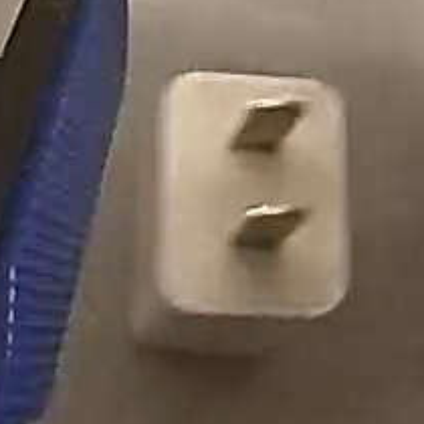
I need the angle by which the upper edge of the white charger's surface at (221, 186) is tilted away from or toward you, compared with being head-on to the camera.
5° away from me.
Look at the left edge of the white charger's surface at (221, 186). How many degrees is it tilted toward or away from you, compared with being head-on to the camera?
5° toward me.
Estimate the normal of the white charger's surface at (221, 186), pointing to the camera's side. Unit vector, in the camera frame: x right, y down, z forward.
(0.08, -0.07, -0.99)
